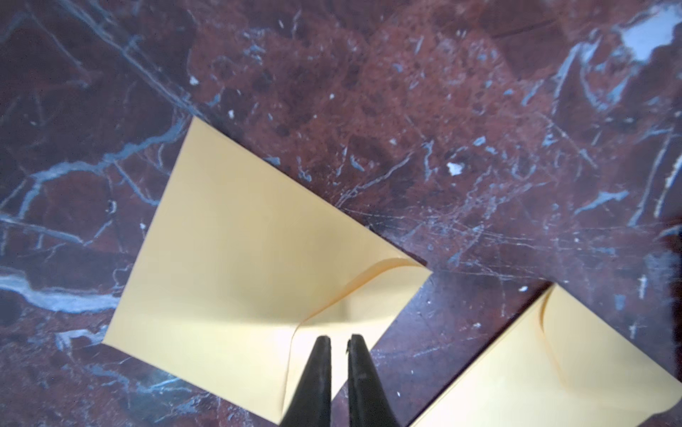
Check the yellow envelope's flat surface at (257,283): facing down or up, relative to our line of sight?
Down.
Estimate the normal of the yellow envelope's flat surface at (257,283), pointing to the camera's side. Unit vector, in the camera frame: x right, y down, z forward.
[0.03, 0.29, -0.96]
